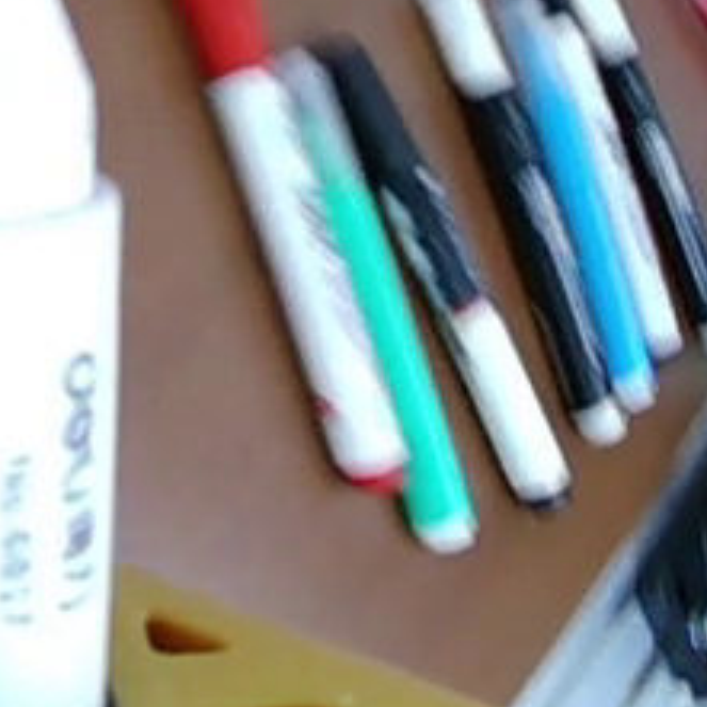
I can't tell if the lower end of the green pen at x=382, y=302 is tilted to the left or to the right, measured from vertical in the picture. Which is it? right
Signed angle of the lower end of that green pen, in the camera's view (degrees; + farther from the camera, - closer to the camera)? 6
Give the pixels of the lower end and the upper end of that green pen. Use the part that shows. x=460, y=551 and x=296, y=50
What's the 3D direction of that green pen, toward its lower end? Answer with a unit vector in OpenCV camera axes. x=0.32, y=0.94, z=0.13
